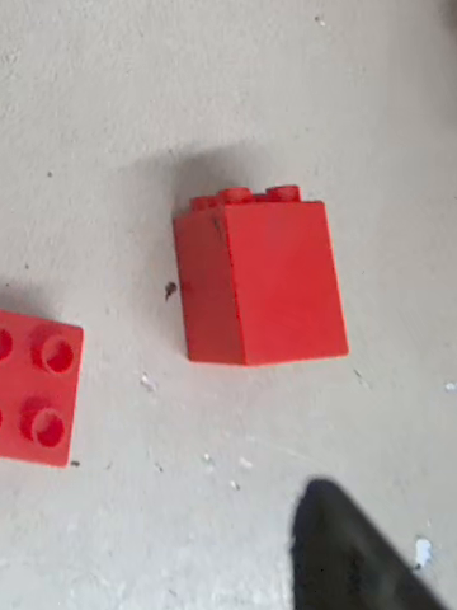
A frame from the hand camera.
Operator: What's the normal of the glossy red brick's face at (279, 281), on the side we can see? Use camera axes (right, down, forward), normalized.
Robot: x=0.48, y=-0.03, z=-0.88
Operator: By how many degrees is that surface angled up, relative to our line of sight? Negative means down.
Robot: 4
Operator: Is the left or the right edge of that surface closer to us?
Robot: left
